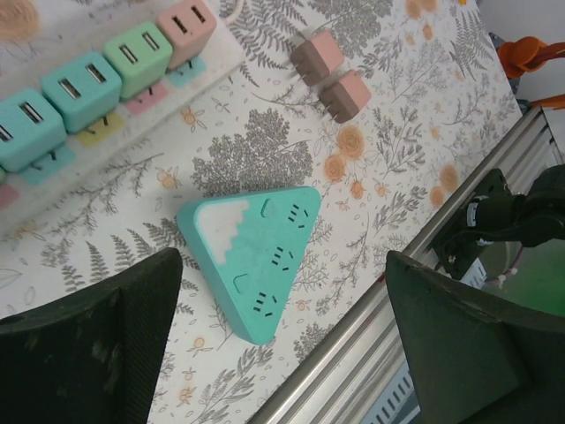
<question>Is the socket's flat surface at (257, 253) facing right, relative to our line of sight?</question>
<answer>yes</answer>
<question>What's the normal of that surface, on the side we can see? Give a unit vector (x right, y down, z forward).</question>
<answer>x=0.64, y=0.01, z=-0.77</answer>
